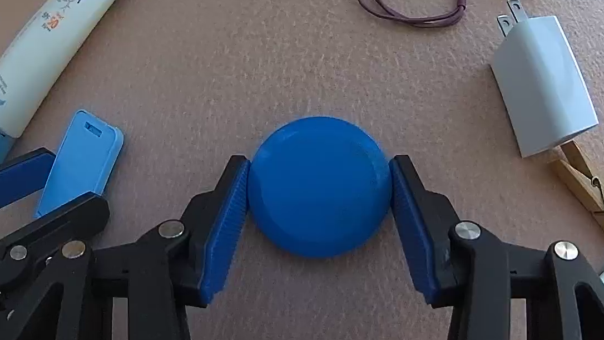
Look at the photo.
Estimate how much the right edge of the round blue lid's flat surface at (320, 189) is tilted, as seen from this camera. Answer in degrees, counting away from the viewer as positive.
-4

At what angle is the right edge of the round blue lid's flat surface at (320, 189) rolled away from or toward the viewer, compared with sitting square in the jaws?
Toward the viewer by 4 degrees.

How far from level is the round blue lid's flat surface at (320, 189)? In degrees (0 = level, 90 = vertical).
8 degrees.

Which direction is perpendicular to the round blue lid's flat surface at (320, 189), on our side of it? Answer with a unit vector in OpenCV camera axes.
(-0.12, -0.04, -0.99)

